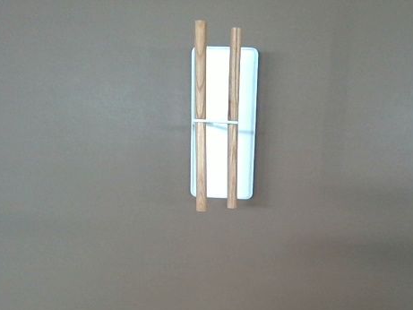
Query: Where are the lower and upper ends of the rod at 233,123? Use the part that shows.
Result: 231,208 and 235,27
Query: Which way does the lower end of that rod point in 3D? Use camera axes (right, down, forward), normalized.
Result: [-0.02, 1.00, 0.02]
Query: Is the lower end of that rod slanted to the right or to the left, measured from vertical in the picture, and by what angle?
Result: 1° to the left
